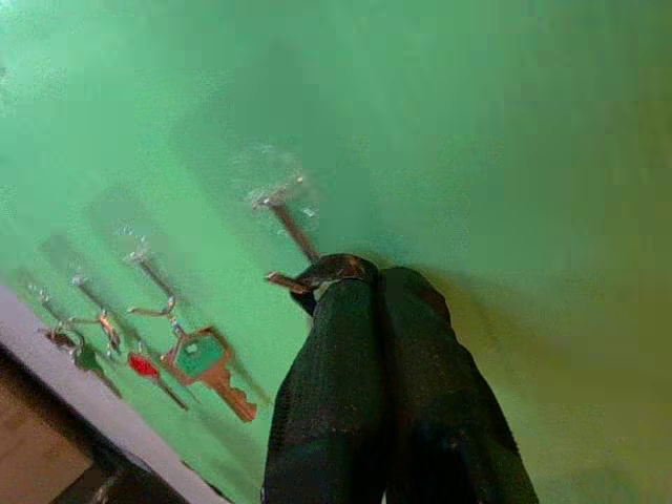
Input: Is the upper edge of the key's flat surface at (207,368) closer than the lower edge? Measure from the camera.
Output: yes
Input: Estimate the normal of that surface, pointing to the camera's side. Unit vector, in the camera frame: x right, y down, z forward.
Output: [0.32, 0.28, -0.90]
